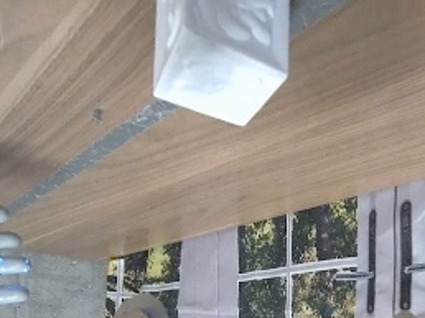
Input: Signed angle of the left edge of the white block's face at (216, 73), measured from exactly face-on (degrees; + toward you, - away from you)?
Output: -1
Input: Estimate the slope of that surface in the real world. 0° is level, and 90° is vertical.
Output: 9 degrees
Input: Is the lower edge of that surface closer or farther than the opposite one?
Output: farther
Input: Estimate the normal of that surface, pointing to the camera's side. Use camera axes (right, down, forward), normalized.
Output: x=-0.01, y=0.84, z=-0.54
